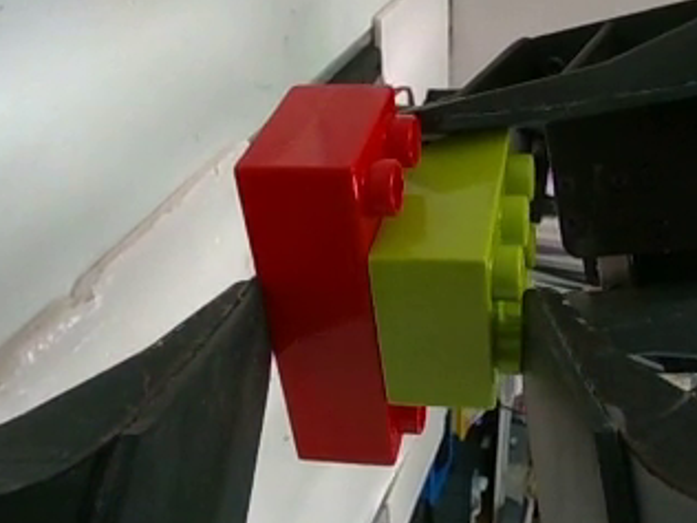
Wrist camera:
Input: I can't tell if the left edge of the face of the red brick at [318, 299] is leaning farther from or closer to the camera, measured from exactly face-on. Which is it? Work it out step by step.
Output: Normal (right, down, forward): (-0.22, 0.57, -0.79)
Result: farther
